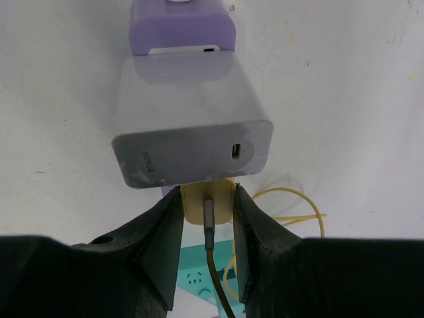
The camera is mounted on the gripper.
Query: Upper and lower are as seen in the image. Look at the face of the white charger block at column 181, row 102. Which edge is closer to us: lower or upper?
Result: Lower.
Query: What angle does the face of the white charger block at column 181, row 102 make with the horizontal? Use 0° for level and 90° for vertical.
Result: 89°.
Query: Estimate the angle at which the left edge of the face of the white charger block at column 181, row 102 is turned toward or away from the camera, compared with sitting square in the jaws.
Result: Toward by 2°.
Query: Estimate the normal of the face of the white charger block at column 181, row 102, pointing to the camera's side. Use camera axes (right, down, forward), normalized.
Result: x=0.01, y=-0.69, z=-0.73
